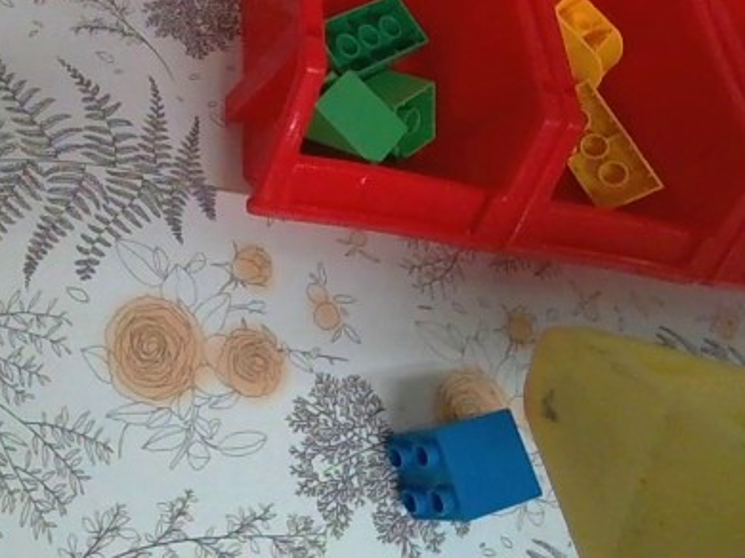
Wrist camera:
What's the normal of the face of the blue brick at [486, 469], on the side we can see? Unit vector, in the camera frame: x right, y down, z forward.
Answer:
[0.55, -0.25, -0.80]
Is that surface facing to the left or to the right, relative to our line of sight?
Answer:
right
